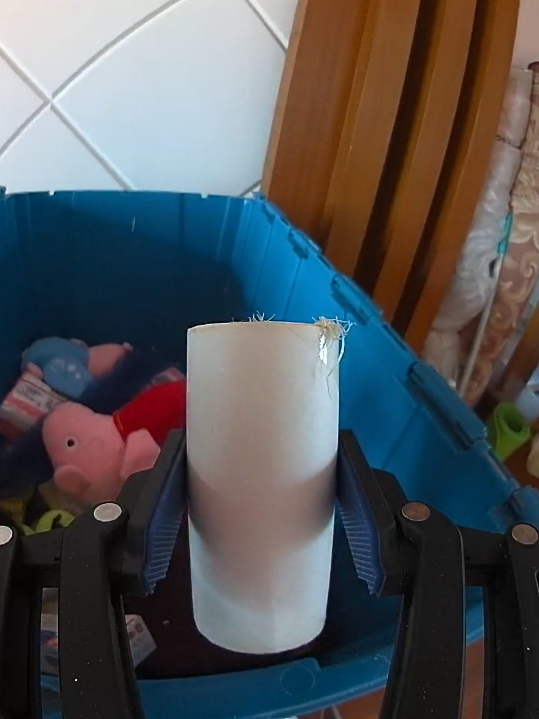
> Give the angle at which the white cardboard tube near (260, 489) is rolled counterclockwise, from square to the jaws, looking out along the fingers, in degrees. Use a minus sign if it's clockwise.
-1
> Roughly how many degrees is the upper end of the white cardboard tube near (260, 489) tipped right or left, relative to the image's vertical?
2 degrees right
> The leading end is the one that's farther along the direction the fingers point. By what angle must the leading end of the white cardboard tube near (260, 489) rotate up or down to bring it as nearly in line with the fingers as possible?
Turn it 70 degrees down
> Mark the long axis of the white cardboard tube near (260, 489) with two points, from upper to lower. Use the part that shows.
(264, 321) and (255, 653)
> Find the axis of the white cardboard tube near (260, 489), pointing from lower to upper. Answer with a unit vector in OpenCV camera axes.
(0.03, -1.00, 0.03)
